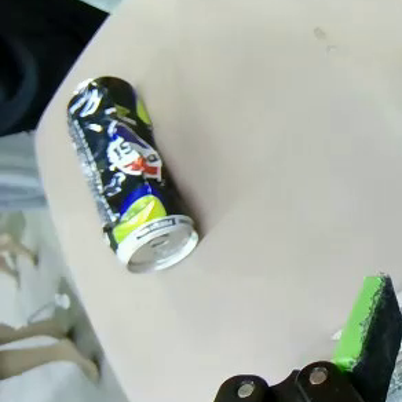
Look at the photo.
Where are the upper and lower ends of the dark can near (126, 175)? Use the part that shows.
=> (91, 78) and (168, 268)
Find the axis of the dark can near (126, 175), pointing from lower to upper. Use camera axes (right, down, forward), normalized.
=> x=-0.43, y=-0.82, z=0.37
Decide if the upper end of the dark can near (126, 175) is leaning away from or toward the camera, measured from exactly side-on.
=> Away from the camera.
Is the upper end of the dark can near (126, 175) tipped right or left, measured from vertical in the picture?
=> Left.
